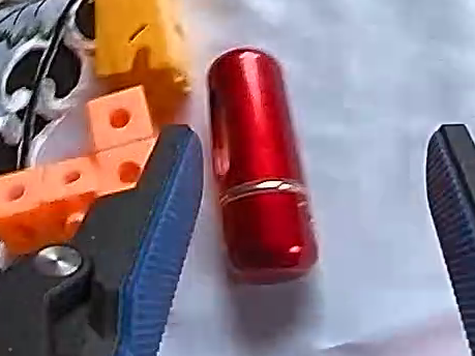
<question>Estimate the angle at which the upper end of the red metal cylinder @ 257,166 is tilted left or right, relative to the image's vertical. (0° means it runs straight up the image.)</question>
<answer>7 deg left.</answer>
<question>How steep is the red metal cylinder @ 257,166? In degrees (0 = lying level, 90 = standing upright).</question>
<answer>1 deg.</answer>
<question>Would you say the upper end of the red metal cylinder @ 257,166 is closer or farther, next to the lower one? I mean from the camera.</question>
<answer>Farther.</answer>
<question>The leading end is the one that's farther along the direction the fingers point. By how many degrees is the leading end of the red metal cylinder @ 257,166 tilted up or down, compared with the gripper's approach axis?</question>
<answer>37 deg up.</answer>
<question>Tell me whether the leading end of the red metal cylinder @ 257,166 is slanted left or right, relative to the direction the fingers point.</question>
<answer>Left.</answer>
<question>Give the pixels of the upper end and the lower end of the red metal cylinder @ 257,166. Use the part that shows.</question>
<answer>243,47 and 273,283</answer>
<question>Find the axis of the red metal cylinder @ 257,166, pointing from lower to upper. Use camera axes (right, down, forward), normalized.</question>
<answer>x=-0.10, y=-0.93, z=0.35</answer>
